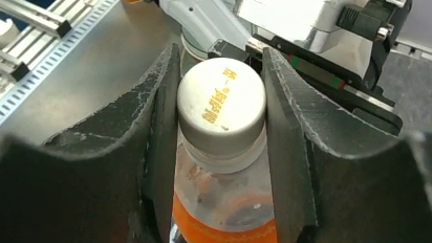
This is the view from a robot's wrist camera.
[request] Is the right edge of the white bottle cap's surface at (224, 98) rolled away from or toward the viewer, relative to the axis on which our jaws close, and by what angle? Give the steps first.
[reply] Normal (right, down, forward): [-0.02, -0.43, -0.90]
Line between the fingertips: [1.00, 0.00, -0.03]
Result: Away from the viewer by 1 deg
